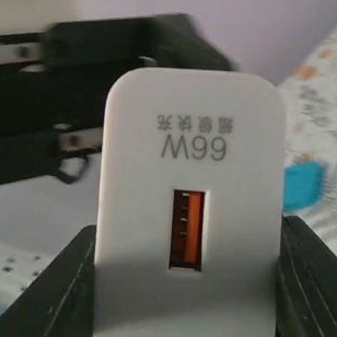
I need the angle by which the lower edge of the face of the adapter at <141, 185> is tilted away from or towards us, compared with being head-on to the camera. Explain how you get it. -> Normal (right, down, forward): x=0.00, y=0.10, z=-1.00
Result: 8 degrees away
